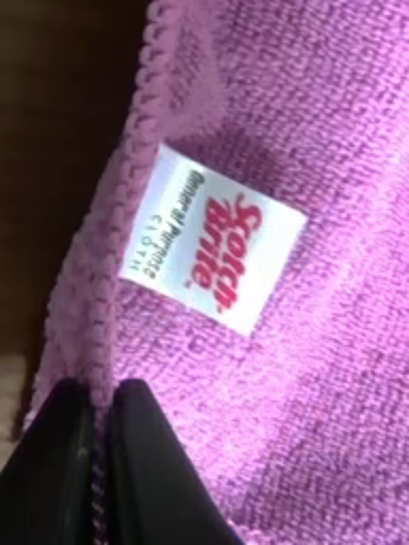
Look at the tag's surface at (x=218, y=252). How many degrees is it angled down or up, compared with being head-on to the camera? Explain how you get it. Normal (right, down, forward): (0.50, 0.28, -0.82)
Result: 17° down
